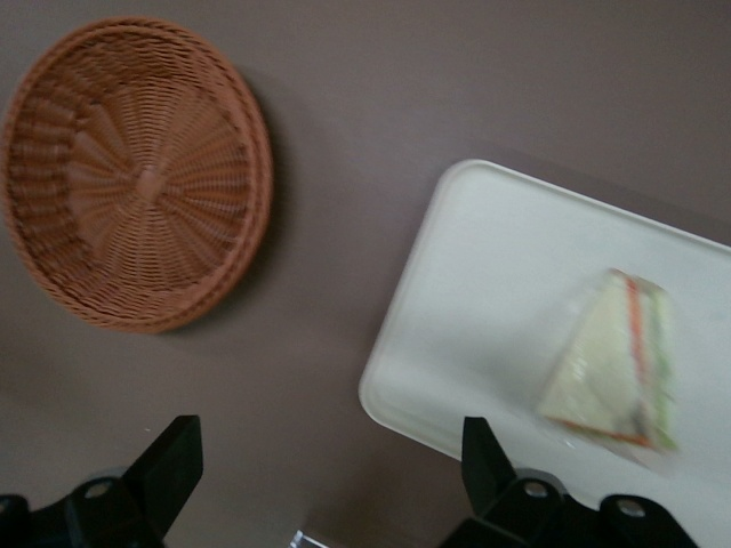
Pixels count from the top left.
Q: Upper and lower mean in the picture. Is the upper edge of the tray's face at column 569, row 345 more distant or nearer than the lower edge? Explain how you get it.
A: Normal (right, down, forward): (-0.20, 0.08, -0.98)
Result: Nearer.
